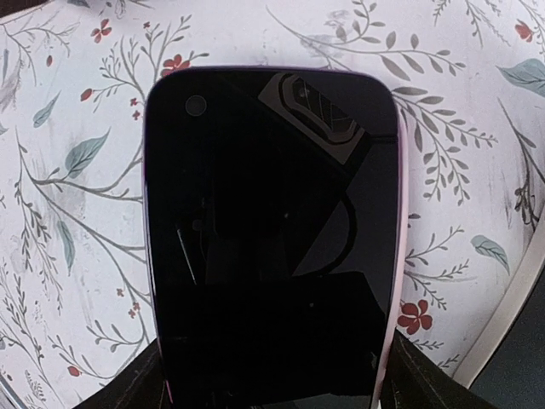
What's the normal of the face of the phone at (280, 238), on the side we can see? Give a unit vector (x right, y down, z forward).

[0.06, 0.01, -1.00]

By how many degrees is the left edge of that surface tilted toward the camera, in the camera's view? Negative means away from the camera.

5

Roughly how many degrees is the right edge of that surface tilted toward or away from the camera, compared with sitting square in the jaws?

4° away

